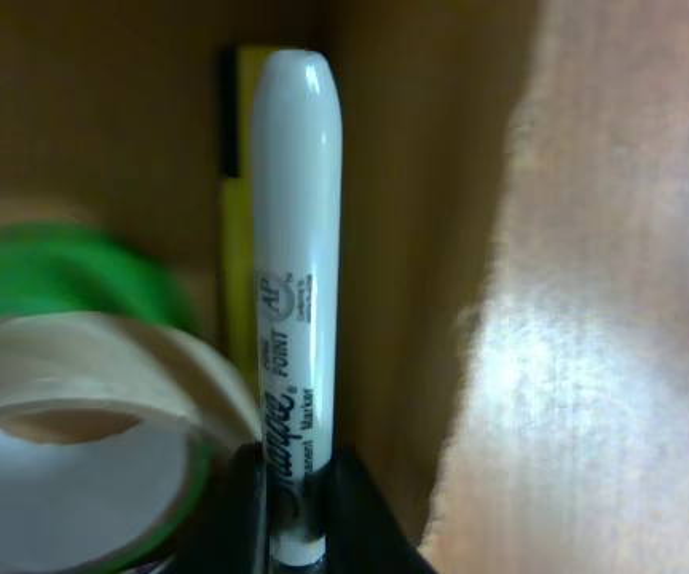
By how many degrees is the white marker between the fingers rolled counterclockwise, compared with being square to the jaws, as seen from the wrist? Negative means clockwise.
0
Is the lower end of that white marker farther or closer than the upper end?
farther
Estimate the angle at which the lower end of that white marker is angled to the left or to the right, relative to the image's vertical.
0°
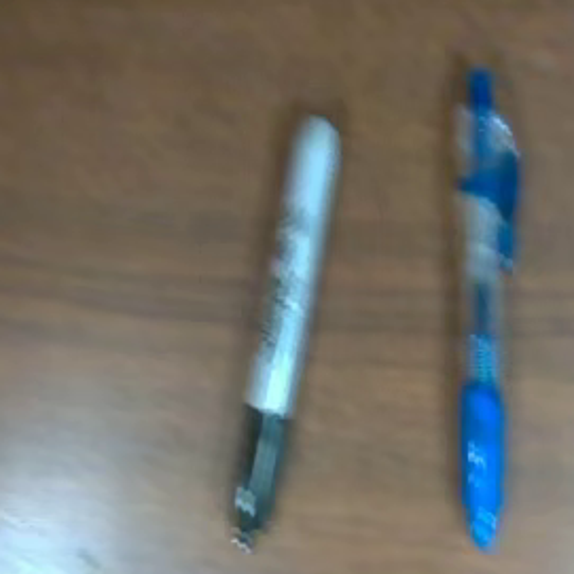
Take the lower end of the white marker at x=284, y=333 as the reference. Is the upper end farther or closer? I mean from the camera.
closer
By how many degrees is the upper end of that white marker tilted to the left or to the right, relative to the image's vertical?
10° right
